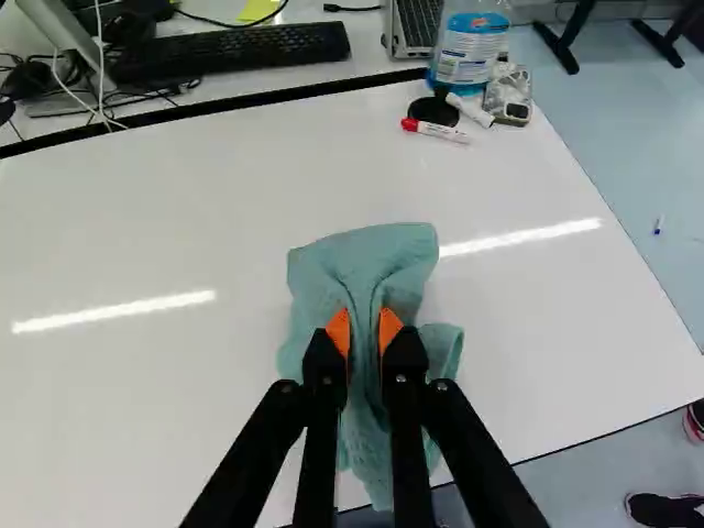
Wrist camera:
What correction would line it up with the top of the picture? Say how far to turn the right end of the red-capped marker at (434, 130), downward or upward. Turn it up by 14 deg.
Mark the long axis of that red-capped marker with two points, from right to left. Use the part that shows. (470, 138) and (400, 122)
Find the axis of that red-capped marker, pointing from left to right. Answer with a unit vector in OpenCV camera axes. x=0.93, y=0.31, z=-0.20
